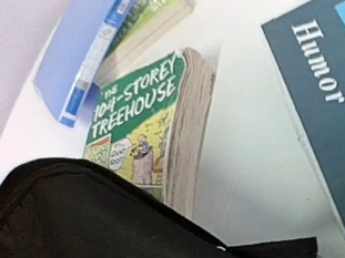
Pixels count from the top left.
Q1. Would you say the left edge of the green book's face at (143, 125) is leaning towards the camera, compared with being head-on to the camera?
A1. no

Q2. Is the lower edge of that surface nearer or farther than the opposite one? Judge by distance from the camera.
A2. nearer

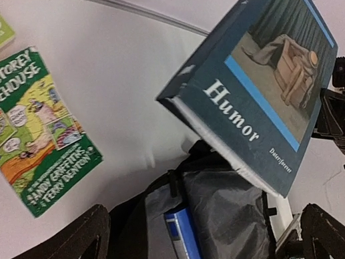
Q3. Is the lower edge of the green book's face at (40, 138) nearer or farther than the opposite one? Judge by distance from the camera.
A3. nearer

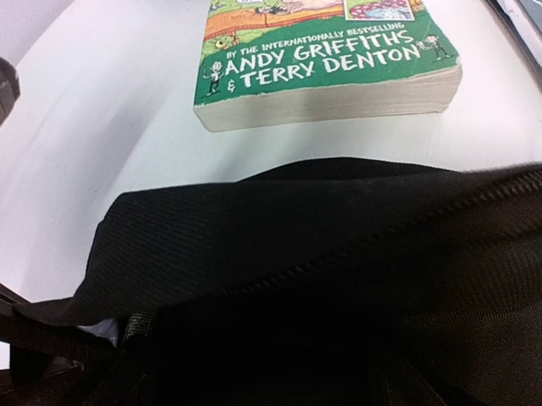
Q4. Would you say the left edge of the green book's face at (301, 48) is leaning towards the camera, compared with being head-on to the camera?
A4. no

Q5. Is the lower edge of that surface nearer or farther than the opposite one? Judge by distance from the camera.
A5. nearer

